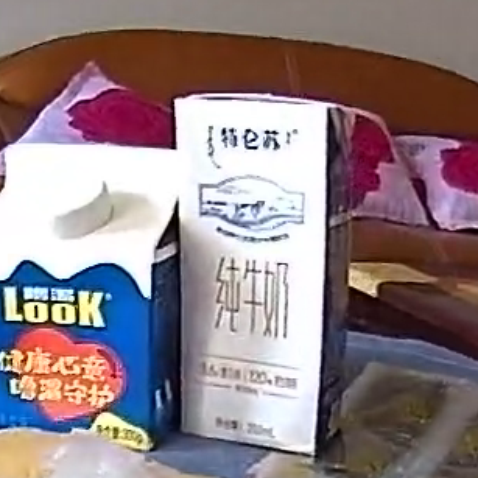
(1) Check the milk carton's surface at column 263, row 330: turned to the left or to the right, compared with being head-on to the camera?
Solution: to the left
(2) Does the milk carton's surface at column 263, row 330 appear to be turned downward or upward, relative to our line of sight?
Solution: downward
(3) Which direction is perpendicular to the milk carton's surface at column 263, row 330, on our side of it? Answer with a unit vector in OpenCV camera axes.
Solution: [-0.33, 0.12, -0.94]
